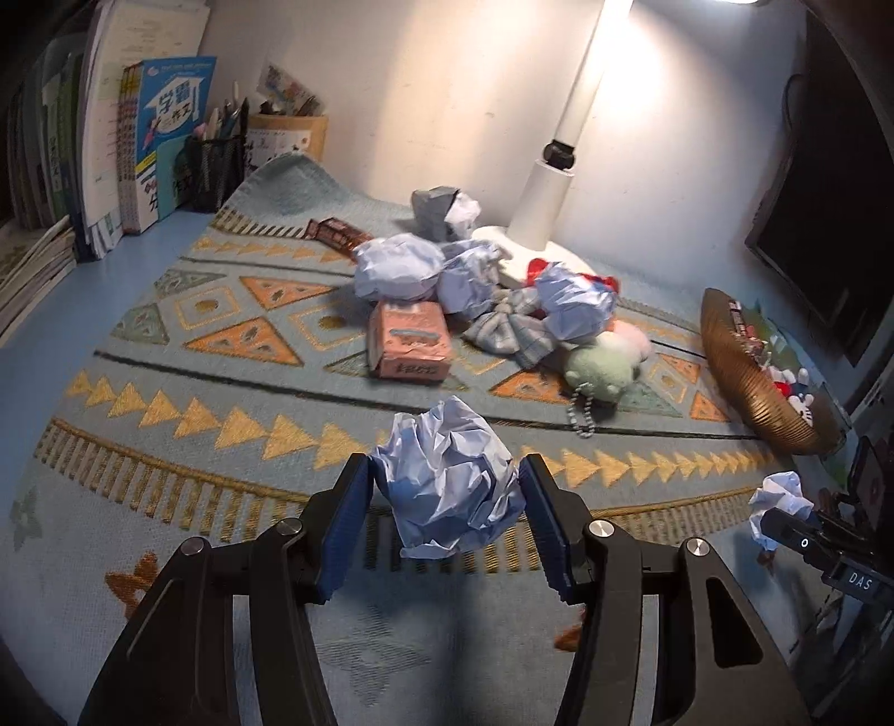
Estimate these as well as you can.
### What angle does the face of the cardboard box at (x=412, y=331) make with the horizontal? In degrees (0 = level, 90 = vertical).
1 degree

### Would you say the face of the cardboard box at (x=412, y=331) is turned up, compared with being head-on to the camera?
Yep

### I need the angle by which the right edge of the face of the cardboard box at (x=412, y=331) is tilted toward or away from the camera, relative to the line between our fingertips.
14 degrees away

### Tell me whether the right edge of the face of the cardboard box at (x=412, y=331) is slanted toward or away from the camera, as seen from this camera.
Away

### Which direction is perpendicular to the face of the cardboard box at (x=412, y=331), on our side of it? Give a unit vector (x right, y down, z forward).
(0.26, -0.71, -0.65)

